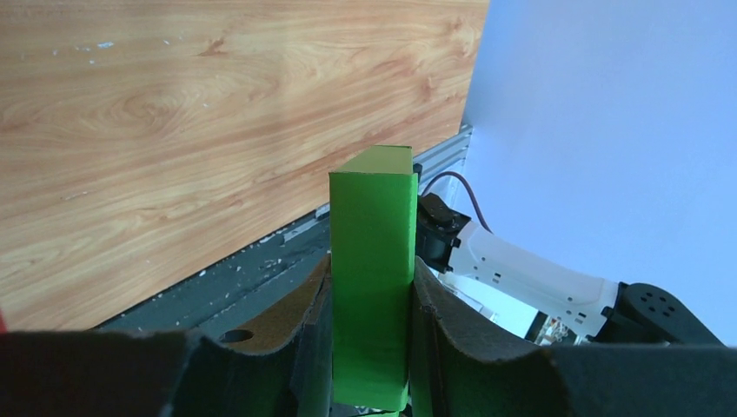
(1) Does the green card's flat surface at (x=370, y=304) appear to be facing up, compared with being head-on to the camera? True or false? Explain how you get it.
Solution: Normal (right, down, forward): x=-0.08, y=0.22, z=-0.97
Result: False
